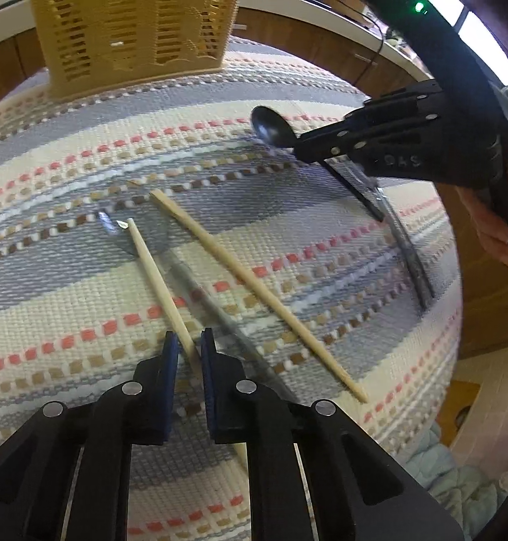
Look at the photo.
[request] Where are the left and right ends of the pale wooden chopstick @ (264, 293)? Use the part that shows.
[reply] (152, 190) and (367, 402)
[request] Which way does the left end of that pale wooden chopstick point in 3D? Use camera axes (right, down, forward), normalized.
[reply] (-0.72, -0.69, -0.02)
